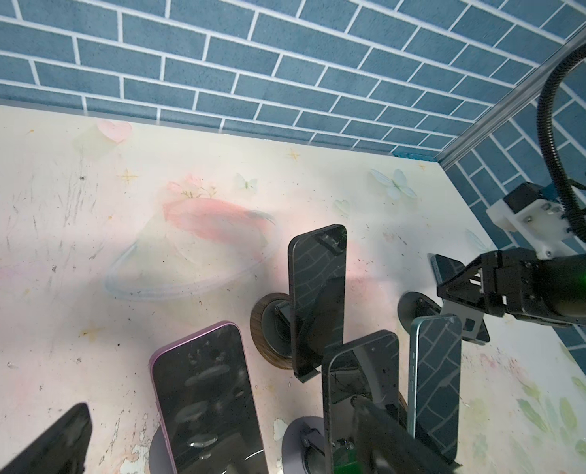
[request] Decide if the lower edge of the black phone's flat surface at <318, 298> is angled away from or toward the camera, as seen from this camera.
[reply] Away
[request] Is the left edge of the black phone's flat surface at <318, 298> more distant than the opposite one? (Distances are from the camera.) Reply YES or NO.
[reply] NO
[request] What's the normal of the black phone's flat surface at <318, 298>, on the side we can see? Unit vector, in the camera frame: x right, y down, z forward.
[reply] [0.63, 0.19, -0.76]
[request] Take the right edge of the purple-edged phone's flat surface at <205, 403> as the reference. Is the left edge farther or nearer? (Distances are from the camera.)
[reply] Nearer
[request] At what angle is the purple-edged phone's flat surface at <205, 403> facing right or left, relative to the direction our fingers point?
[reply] Right by 29°
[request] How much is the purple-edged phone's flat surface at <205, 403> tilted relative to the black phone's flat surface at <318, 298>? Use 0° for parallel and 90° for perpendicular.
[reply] 14°
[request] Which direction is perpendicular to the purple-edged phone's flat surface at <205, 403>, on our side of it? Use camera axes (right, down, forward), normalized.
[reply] [0.68, -0.04, -0.73]
